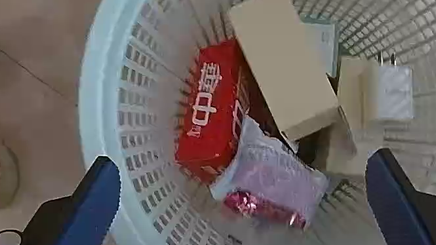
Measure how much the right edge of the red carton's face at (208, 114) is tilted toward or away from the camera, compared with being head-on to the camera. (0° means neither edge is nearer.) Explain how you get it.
Normal (right, down, forward): (-0.15, -0.35, -0.93)
Result: 10 degrees toward.
